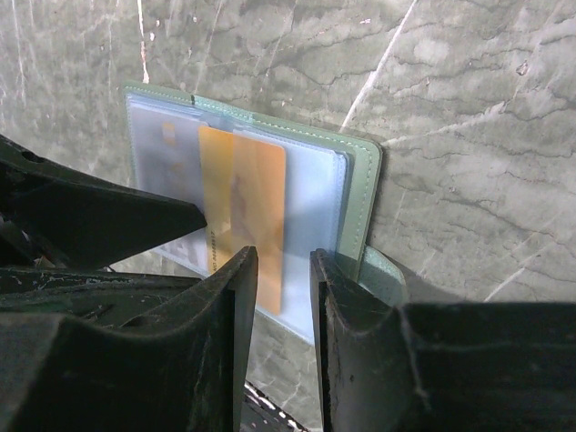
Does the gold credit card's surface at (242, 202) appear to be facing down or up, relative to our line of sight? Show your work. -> Normal (right, down, forward): [-0.59, 0.32, -0.74]
Result: down
